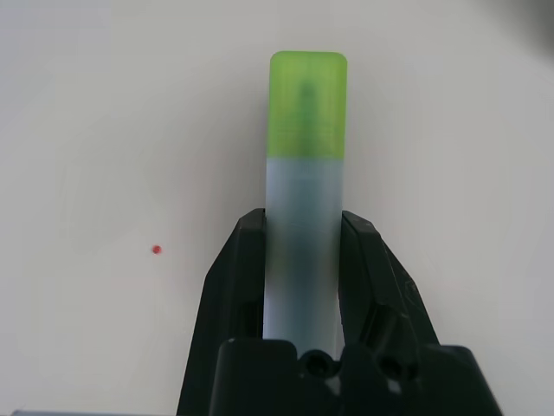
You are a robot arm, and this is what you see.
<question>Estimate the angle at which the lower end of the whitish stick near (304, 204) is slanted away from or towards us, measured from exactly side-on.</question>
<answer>4 deg away</answer>
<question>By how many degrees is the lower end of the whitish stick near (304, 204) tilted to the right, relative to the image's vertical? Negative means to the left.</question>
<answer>-3</answer>
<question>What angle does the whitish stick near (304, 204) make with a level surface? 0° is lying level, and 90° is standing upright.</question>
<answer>8 deg</answer>
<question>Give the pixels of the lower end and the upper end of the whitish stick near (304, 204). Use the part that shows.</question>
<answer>(297, 354) and (312, 51)</answer>
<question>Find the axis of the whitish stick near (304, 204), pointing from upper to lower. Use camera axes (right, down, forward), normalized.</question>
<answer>[-0.04, 1.00, 0.07]</answer>
